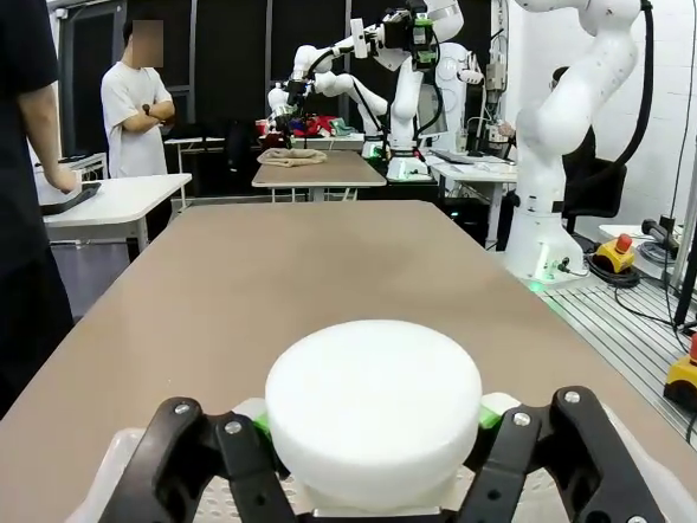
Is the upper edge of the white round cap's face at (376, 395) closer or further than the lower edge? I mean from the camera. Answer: further
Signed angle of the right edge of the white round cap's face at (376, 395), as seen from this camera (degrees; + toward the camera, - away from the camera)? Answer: 2
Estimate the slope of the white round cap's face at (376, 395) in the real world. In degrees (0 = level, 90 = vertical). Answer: 10°
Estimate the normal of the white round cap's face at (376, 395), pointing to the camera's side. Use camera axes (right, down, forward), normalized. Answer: [-0.06, -0.87, -0.50]
